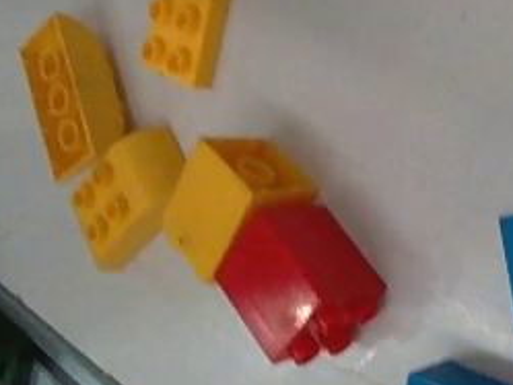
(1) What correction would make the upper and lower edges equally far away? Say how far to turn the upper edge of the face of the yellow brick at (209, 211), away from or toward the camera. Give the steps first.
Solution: Normal (right, down, forward): x=-0.72, y=0.03, z=-0.69
Result: turn it 4° away from the camera
